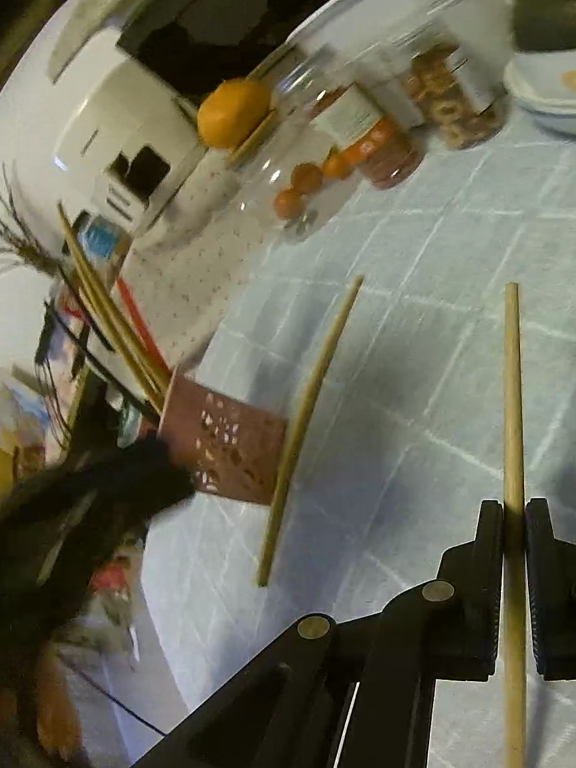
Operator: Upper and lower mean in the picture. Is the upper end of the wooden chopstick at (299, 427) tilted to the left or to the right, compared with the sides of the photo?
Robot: Right
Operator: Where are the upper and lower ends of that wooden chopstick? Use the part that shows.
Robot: (360, 274) and (260, 586)
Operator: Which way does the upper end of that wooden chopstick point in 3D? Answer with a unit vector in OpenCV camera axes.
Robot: [0.36, -0.93, 0.13]
